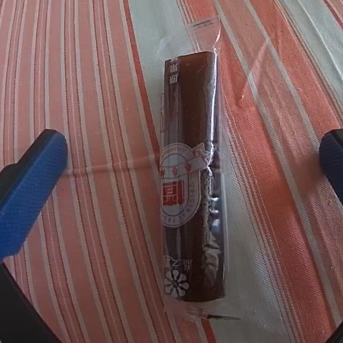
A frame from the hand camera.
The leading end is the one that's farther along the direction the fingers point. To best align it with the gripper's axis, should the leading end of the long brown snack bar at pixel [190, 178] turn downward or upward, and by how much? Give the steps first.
Ends: upper [188, 52]; lower [192, 301]
Axis, lower to upper (right, down, forward): [0.01, -0.98, 0.22]
Fingers: [0.05, -0.63, 0.77]
Result: turn it 38° downward
